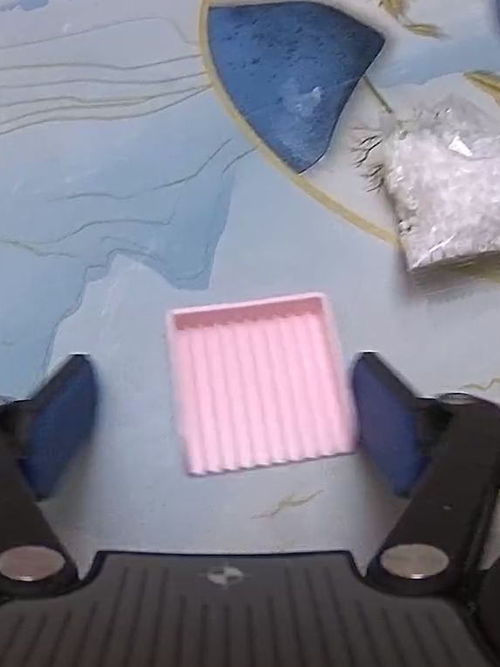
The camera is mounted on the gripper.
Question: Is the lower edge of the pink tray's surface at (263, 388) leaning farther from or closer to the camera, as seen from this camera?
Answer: Closer to the camera.

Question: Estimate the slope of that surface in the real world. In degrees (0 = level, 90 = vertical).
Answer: 1 degree.

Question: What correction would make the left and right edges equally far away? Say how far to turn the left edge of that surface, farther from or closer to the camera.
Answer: Turn it 3 degrees farther from the camera.

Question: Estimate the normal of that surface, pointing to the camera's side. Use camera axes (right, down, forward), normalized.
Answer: x=0.04, y=-0.42, z=-0.91

